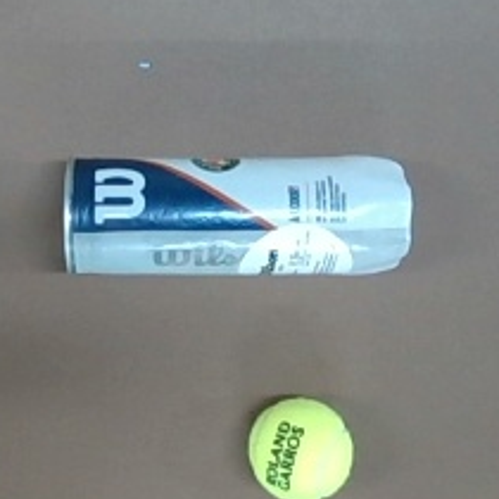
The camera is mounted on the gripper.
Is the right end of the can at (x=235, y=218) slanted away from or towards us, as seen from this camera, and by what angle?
away from us by 8°
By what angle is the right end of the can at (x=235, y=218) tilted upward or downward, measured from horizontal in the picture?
upward by 2°
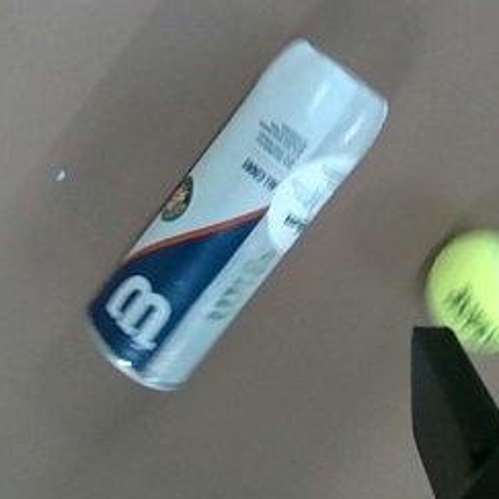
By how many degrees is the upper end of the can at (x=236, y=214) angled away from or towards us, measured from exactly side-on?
towards us by 13°
